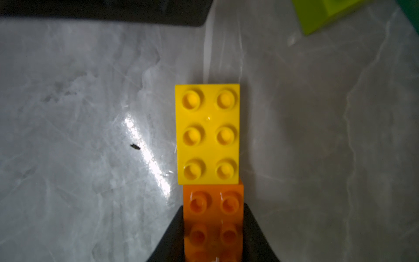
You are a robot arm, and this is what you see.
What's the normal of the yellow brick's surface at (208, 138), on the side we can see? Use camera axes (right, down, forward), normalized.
x=0.02, y=0.10, z=-0.99
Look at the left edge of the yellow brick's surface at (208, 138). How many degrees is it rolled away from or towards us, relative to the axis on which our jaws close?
1 degree towards
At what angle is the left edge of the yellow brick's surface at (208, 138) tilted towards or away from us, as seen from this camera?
0 degrees
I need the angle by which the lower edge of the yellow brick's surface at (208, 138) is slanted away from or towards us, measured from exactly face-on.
9 degrees away
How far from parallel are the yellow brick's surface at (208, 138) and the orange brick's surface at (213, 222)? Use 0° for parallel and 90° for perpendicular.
4 degrees
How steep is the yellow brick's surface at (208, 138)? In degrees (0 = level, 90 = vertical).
1 degree
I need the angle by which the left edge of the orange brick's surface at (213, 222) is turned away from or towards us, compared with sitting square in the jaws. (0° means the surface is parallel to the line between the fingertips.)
0 degrees
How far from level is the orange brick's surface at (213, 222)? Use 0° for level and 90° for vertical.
5 degrees
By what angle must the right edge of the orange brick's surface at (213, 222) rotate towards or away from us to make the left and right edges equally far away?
turn it 2 degrees towards us
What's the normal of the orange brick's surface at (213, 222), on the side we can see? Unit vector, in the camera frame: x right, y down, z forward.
x=0.00, y=0.03, z=-1.00
